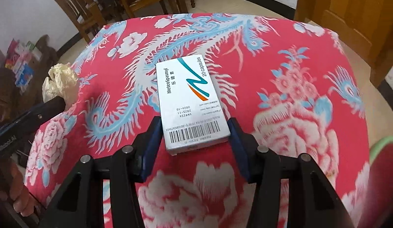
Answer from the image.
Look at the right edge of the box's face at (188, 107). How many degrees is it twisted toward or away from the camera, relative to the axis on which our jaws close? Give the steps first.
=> Normal (right, down, forward): [-0.05, -0.41, -0.91]
Line between the fingertips: [1.00, 0.00, 0.01]
Result: 3 deg toward
